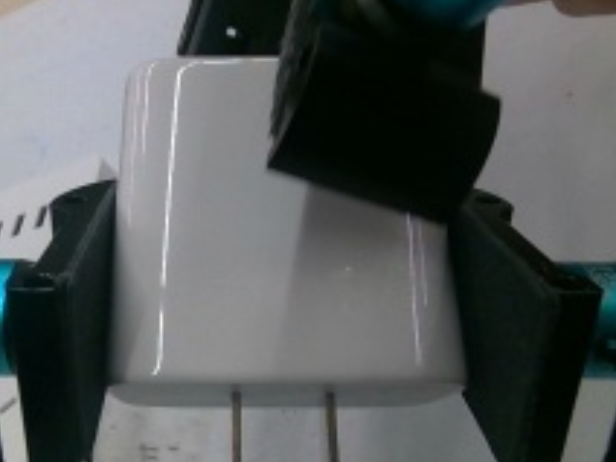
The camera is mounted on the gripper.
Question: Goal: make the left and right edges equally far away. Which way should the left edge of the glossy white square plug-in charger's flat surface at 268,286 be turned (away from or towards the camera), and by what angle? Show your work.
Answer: Normal (right, down, forward): (0.17, -0.34, -0.92)
Result: Turn it 7° away from the camera

